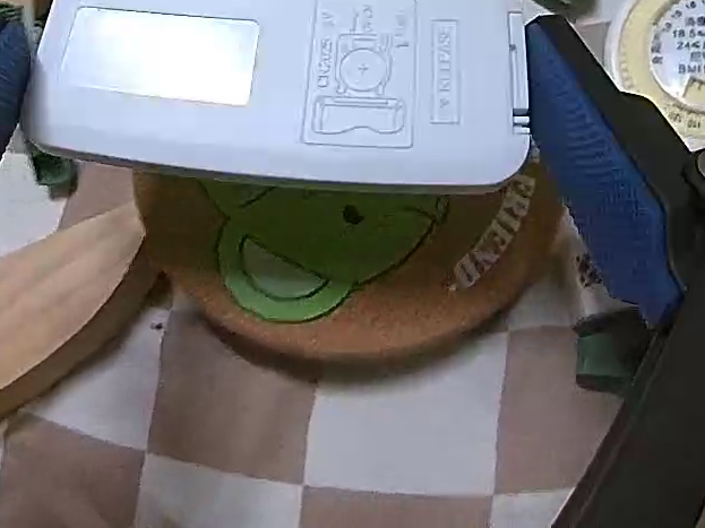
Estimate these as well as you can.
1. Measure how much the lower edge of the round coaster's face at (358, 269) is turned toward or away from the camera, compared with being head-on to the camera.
Toward by 9°
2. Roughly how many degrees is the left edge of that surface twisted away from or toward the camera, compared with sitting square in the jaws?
Away by 6°
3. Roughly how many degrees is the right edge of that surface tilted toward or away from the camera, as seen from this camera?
Away by 1°
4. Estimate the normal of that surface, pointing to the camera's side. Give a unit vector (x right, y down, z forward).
(0.00, -0.16, -0.99)
